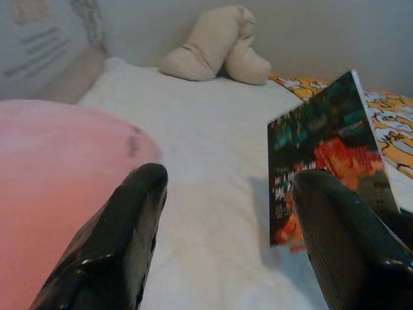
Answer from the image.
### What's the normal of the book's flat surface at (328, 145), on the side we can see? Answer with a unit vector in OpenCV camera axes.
x=-0.81, y=-0.40, z=-0.43

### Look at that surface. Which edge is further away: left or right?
left

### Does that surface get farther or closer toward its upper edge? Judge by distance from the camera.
farther

